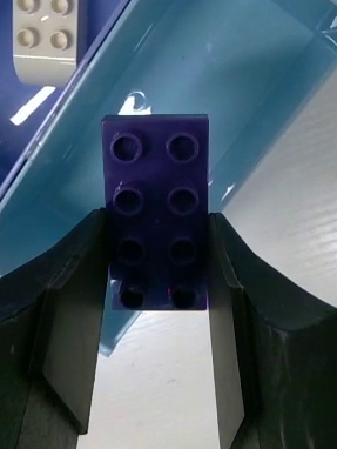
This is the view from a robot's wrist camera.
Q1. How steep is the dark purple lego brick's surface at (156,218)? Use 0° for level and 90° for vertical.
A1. 4 deg

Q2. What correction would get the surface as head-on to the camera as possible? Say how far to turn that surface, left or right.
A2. Turn it right by 2 deg

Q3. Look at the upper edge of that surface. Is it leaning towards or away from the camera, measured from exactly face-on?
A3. Towards the camera

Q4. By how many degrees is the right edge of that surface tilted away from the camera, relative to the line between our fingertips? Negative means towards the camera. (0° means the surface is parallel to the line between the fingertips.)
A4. 0

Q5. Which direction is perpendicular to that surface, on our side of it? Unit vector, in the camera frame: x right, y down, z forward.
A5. (-0.02, 0.36, -0.93)

